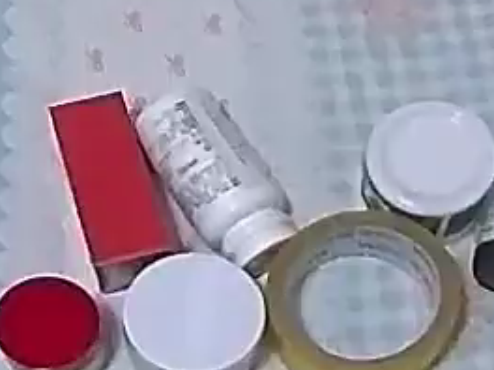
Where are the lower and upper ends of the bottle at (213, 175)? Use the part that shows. (268, 255) and (159, 95)
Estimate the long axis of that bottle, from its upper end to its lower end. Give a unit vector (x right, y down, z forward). x=0.53, y=0.80, z=-0.29
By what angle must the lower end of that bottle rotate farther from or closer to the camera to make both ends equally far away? Turn it farther from the camera by 18°
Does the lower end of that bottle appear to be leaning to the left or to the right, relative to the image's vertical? To the right
